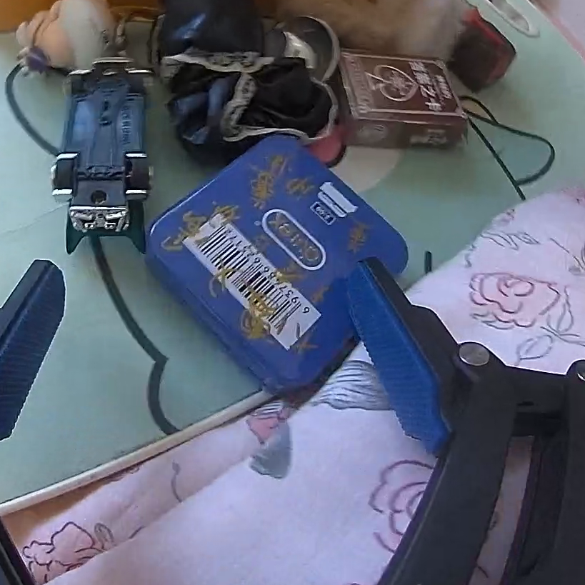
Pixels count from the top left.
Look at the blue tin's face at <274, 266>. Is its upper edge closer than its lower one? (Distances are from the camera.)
no
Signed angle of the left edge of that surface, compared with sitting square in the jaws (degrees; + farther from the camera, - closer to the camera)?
-6
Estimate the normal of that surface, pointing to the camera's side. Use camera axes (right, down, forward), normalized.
(0.29, -0.27, -0.92)
